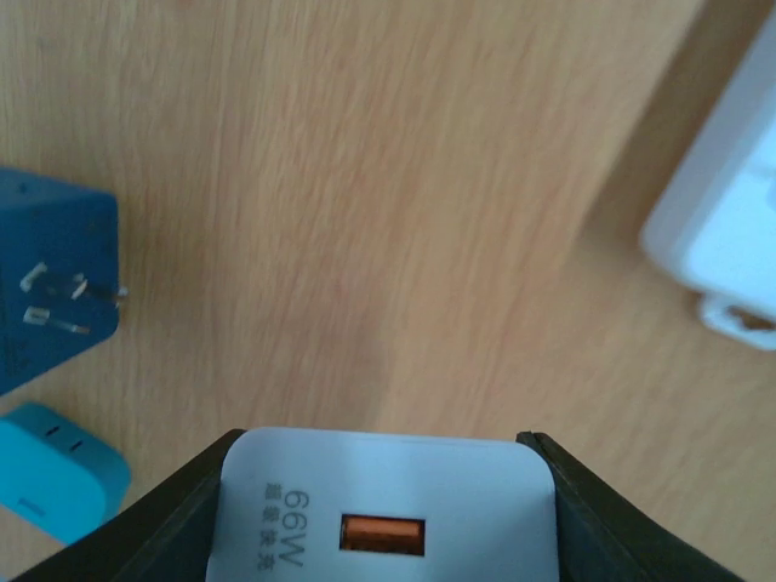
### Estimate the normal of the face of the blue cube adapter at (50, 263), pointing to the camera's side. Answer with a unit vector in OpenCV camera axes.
(0.96, 0.24, -0.12)

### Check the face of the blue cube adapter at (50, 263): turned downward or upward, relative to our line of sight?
Down.

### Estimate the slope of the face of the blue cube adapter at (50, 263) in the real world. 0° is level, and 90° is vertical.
90°.

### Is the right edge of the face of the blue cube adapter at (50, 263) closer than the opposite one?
No.

